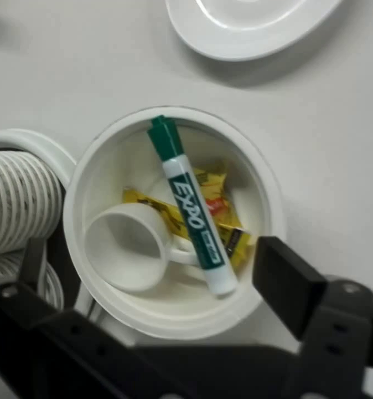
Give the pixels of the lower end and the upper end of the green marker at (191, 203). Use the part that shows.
(226, 293) and (156, 117)

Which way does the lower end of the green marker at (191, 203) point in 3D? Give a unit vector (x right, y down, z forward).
(0.36, 0.93, 0.04)

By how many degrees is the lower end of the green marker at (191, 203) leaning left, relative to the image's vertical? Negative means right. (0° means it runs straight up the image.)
-22

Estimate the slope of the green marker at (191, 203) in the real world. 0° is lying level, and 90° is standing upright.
6°

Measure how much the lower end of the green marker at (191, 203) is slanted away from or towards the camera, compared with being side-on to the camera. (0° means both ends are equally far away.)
3° away

